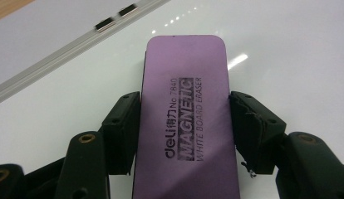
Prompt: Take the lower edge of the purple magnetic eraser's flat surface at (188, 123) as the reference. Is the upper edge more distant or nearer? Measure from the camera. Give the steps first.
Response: Normal (right, down, forward): [-0.03, -0.38, -0.93]
Result: More distant.

